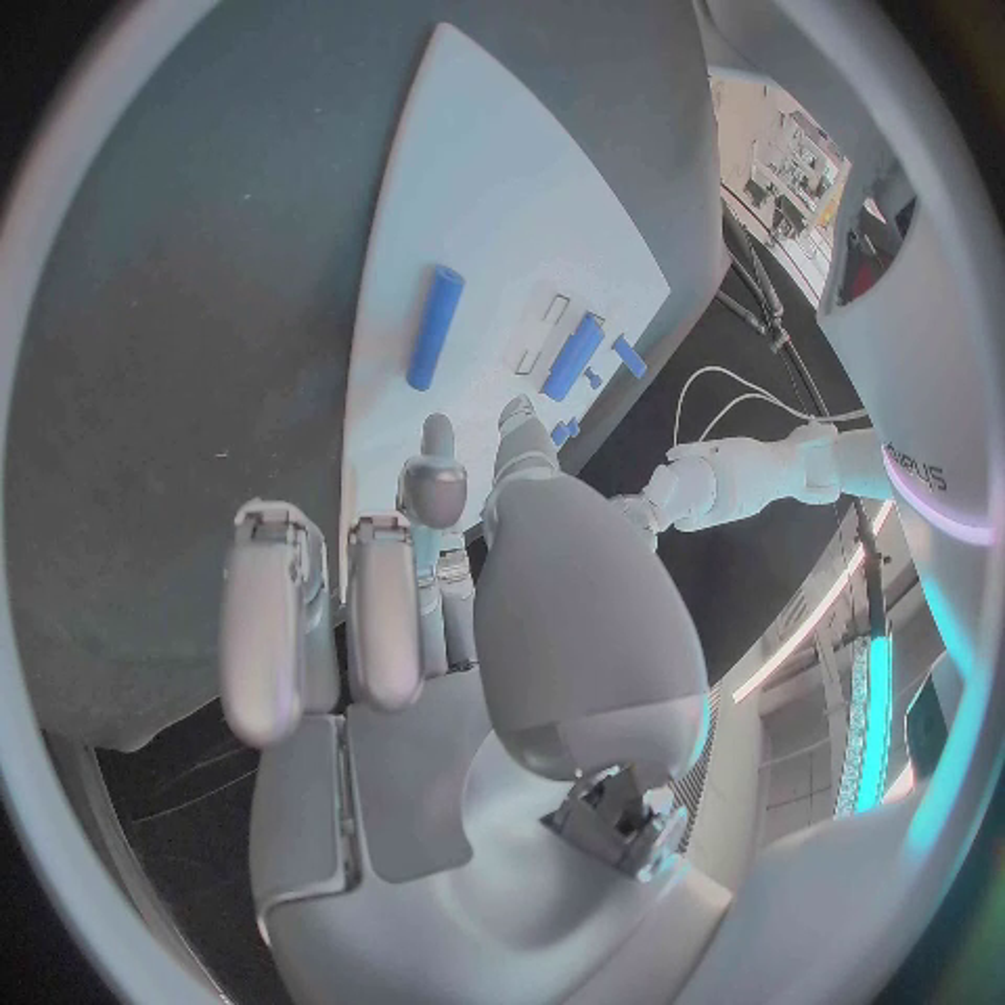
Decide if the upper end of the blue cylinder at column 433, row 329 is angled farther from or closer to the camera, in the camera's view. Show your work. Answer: Ends: upper column 453, row 270; lower column 415, row 388
Axis, lower to upper (right, down, forward): x=0.46, y=-0.56, z=-0.69
Result: closer
